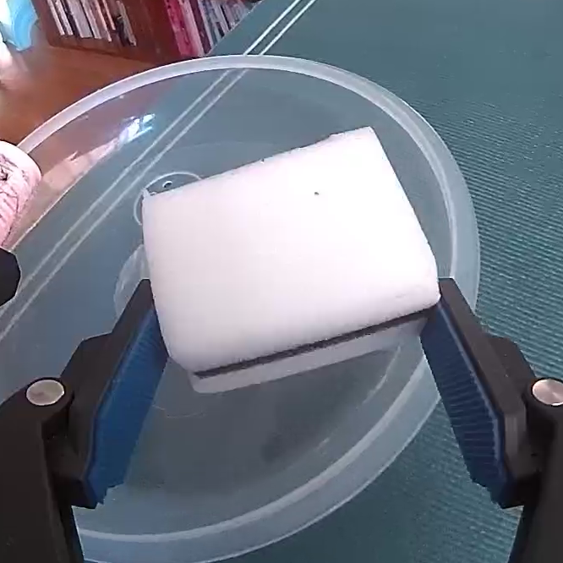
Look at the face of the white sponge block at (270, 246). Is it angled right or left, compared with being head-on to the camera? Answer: left
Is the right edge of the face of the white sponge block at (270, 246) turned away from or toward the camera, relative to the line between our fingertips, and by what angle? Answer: toward the camera by 8 degrees
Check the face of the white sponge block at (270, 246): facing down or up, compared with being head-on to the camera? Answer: up
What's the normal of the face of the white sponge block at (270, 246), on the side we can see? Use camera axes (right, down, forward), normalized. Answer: (-0.15, -0.40, -0.91)
